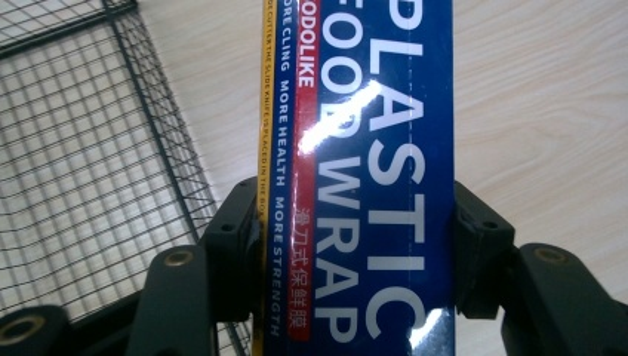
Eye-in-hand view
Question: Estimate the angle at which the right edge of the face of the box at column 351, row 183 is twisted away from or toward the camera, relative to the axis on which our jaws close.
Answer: 5 deg away

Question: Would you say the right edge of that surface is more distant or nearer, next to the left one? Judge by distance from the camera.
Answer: More distant

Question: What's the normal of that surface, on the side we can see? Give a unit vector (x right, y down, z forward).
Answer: (0.08, -0.12, -0.99)

